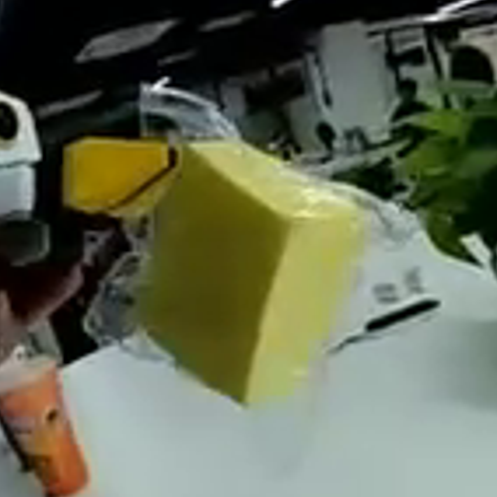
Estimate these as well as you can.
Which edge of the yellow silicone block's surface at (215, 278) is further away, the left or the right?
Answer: left
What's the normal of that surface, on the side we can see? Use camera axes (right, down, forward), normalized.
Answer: [-0.66, 0.06, -0.75]
